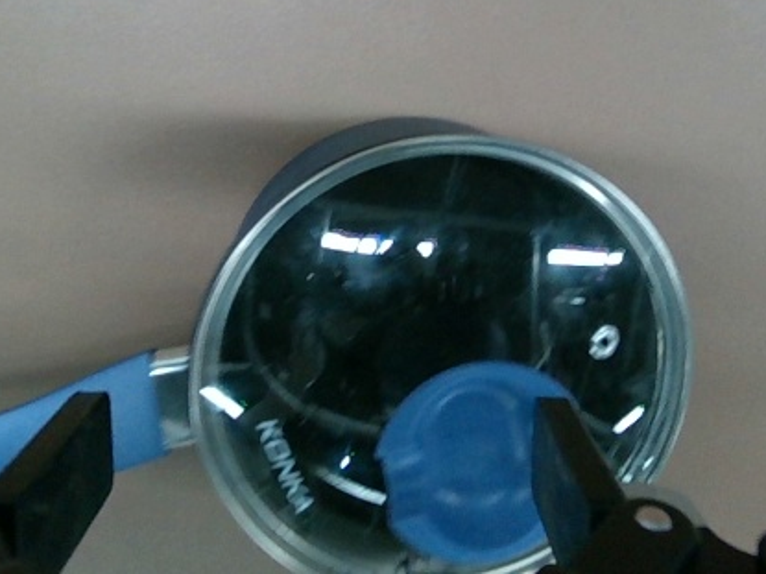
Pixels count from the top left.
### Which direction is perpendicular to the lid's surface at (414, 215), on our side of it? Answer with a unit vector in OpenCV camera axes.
x=0.07, y=0.33, z=-0.94

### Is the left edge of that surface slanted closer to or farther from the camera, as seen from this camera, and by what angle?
6 deg closer

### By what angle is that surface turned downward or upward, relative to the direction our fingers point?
3 deg down

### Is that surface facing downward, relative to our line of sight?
yes

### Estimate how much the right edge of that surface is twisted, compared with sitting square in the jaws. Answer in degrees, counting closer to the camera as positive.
-3

